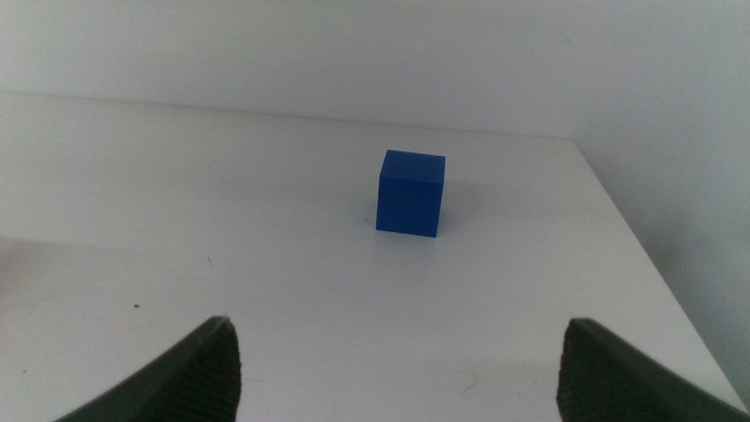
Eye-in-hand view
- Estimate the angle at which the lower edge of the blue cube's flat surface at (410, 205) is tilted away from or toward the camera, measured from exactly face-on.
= away from the camera by 31°
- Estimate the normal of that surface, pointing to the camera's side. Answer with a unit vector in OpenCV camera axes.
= [-0.12, 0.53, -0.84]
